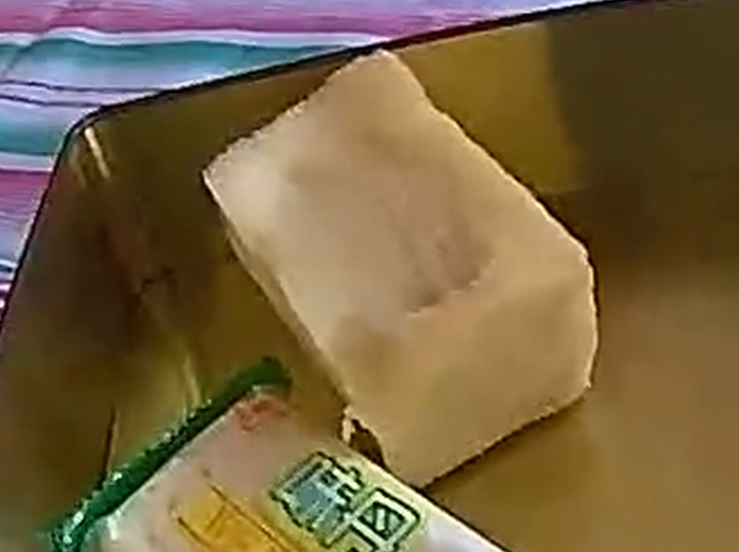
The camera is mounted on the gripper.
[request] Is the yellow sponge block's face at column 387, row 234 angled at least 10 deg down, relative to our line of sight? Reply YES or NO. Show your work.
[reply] Normal (right, down, forward): x=-0.23, y=-0.53, z=-0.82
Result: NO
